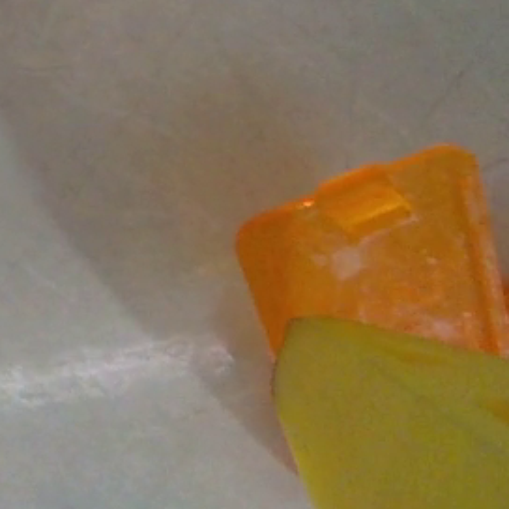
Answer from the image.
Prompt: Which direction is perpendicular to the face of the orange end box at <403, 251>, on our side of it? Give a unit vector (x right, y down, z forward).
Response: [0.37, 0.36, -0.86]

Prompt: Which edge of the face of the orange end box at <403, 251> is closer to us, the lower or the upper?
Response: the upper edge

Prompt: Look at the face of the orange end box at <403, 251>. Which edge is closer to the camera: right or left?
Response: the left edge

